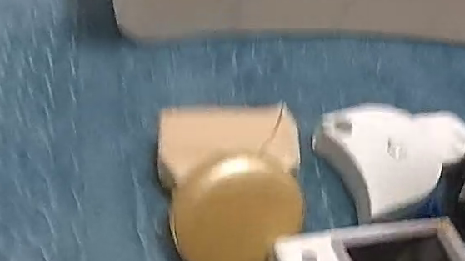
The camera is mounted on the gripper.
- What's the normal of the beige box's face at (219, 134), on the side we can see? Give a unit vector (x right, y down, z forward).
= x=0.11, y=-0.65, z=-0.76
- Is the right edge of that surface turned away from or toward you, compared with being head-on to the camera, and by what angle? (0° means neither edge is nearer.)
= Away by 6 degrees
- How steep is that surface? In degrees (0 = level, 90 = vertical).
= 4 degrees
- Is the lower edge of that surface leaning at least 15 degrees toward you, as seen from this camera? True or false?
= True
